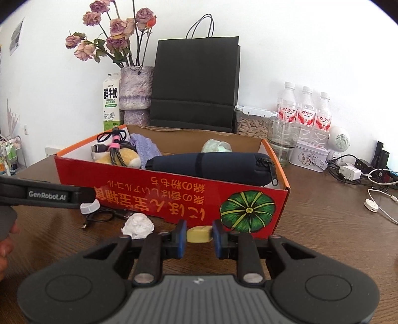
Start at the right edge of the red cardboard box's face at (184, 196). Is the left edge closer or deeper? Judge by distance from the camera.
Deeper.

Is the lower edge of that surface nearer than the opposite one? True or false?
False.

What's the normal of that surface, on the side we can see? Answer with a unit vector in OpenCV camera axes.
x=-0.20, y=0.40, z=-0.89

